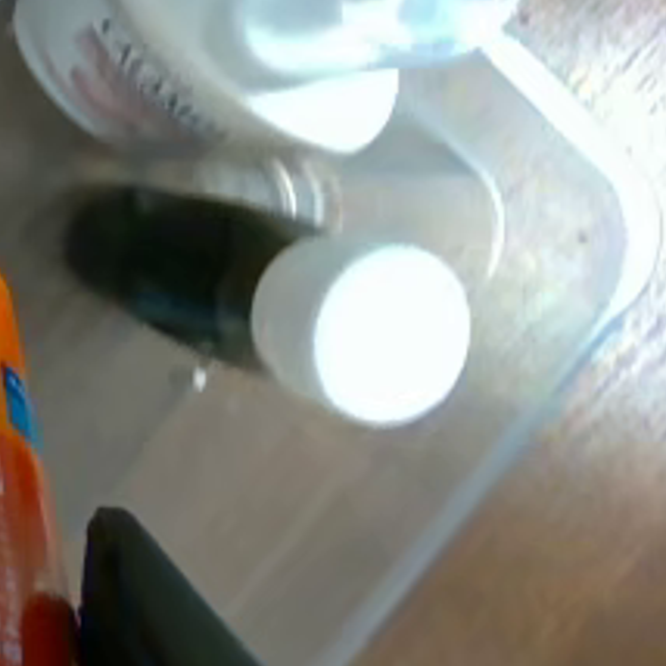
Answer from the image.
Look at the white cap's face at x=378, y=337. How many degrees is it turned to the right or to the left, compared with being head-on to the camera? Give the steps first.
Normal (right, down, forward): x=0.48, y=0.17, z=-0.86
Result: To the right by 31°.

